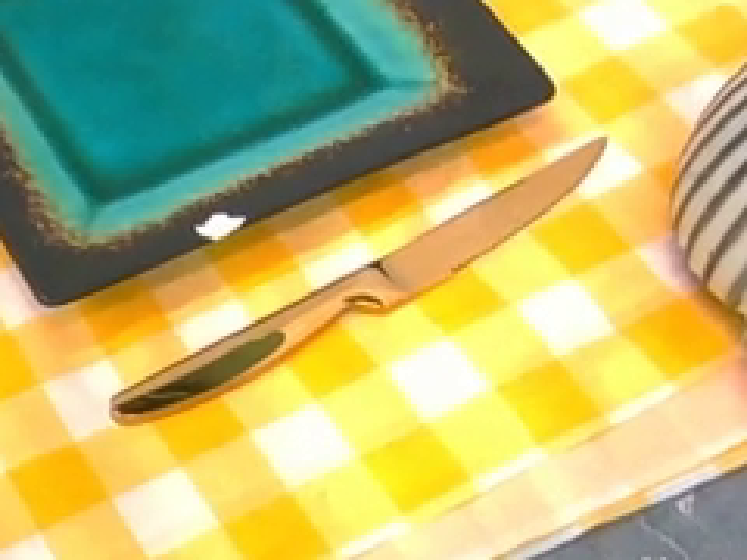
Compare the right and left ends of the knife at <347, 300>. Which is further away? the right end
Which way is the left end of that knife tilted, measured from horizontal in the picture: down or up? down
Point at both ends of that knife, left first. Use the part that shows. <116, 421> and <614, 159>
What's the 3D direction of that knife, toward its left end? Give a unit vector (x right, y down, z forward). x=-0.77, y=0.39, z=-0.51
